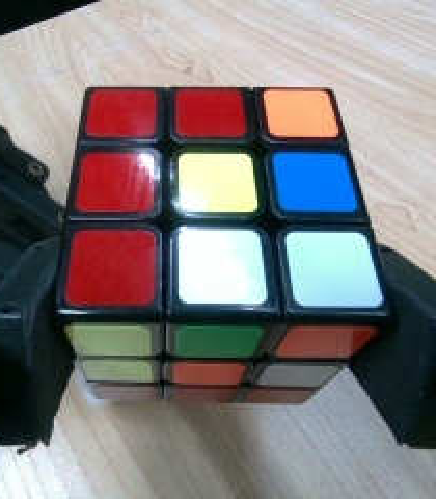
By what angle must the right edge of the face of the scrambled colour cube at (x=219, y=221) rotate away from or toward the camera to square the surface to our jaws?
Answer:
0°.
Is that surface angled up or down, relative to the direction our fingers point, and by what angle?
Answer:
46° up.
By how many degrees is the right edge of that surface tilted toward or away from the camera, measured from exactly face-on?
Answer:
7° away from the camera.
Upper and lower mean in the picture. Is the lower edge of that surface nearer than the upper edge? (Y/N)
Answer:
Y
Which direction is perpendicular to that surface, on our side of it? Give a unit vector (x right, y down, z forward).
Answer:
x=0.11, y=-0.46, z=-0.88
